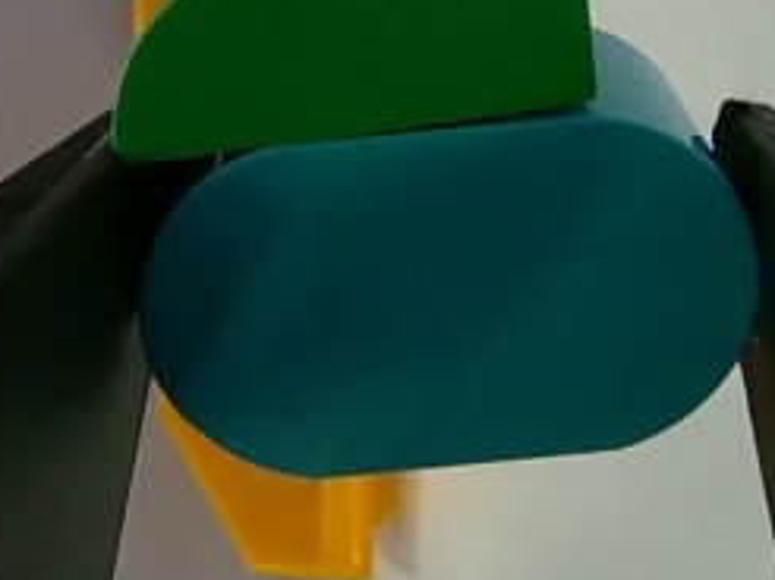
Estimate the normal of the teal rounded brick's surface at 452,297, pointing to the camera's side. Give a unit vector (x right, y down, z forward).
x=-0.03, y=0.48, z=-0.88
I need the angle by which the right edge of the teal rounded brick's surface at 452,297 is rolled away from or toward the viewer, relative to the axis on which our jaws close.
Away by 2°.
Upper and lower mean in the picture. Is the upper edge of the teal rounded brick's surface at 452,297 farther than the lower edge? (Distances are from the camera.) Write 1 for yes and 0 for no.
0
